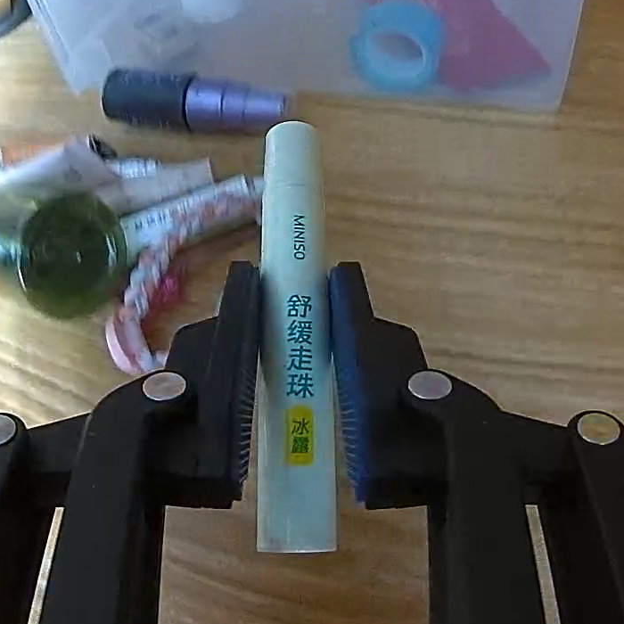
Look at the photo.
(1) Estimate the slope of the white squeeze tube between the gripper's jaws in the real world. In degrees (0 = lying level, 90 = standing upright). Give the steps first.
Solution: Ends: upper (291, 122); lower (297, 552)
Axis, lower to upper (right, down, forward): (-0.03, -0.94, 0.35)
Up: (-0.13, -0.49, -0.86)
Result: 9 degrees
